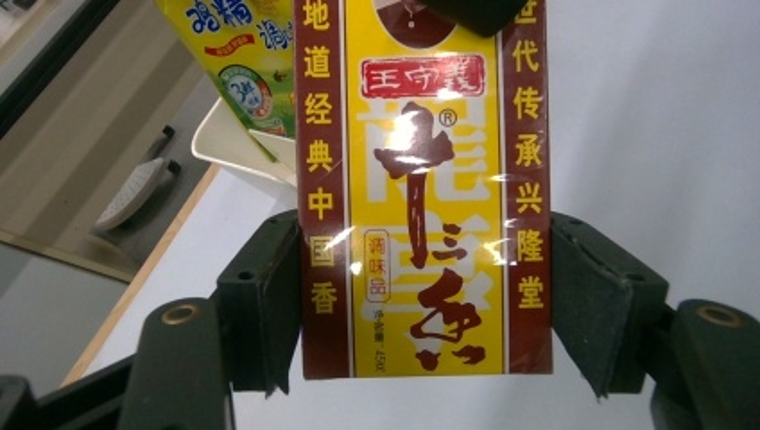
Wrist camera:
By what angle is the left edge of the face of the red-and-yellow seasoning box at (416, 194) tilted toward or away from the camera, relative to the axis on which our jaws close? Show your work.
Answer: Normal (right, down, forward): [-0.05, 0.03, -1.00]
Line between the fingertips: [1.00, 0.00, 0.00]
Result: 3° away from the camera
